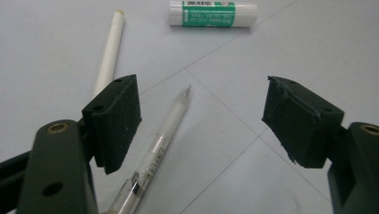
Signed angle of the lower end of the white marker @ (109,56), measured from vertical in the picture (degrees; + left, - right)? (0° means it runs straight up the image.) 14
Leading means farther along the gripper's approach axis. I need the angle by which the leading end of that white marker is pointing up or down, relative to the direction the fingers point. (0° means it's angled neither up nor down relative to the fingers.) 43 deg up
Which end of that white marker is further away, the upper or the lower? the upper end
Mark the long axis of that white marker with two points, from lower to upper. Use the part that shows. (99,99) and (121,9)
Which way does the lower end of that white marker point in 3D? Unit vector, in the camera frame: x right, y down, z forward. x=0.03, y=0.87, z=-0.50
